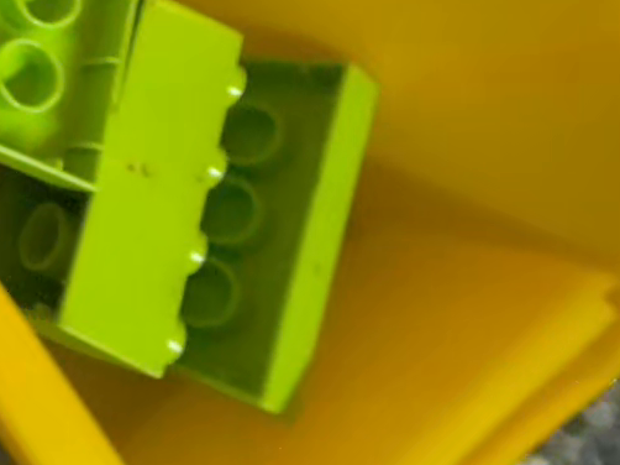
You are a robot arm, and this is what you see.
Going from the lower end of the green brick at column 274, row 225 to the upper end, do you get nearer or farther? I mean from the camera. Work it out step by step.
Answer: Ends: upper column 311, row 55; lower column 236, row 398
Axis, lower to upper (right, down, forward): x=0.24, y=-0.93, z=0.29
Result: Farther.
